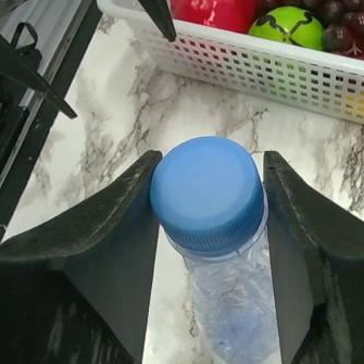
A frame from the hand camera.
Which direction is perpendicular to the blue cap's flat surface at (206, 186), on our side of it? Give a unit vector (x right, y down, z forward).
[-0.18, -0.52, -0.84]
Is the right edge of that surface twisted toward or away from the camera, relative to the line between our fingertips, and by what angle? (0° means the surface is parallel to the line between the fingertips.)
5 degrees toward the camera
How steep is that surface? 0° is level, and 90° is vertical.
2 degrees
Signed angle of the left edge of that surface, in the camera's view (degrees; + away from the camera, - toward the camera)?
9
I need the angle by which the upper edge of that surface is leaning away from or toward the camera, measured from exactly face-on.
31 degrees away from the camera
